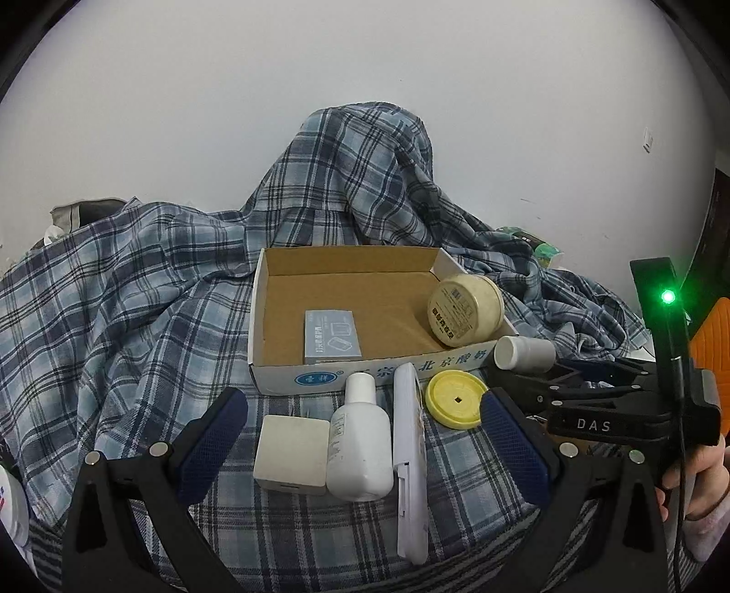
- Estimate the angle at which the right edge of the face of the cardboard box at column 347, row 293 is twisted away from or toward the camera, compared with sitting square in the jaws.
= Away by 7 degrees.
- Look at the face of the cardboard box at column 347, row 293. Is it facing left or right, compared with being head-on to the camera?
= Right.
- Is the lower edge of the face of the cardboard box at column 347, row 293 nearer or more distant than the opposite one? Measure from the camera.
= Nearer.
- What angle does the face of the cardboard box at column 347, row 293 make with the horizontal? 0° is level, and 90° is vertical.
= 3 degrees.
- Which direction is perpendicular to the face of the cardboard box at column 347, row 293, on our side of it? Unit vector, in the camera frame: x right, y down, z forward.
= x=0.14, y=-0.80, z=-0.59
